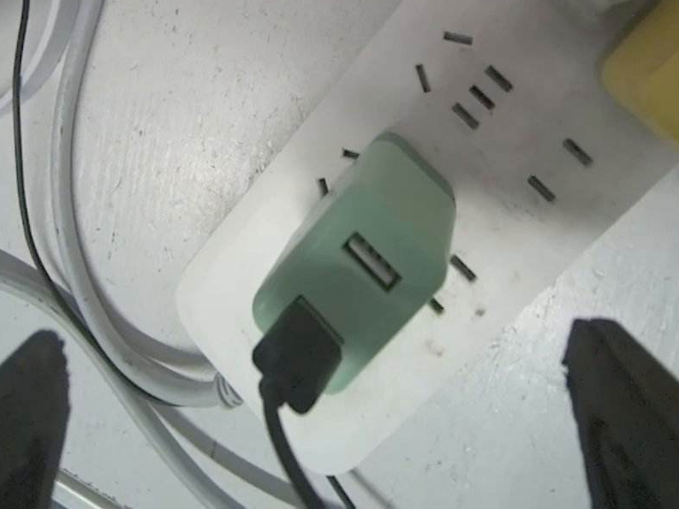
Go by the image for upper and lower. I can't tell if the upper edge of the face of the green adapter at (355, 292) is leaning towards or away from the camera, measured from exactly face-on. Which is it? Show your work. Normal (right, down, forward): (-0.09, 0.34, -0.94)
Result: towards
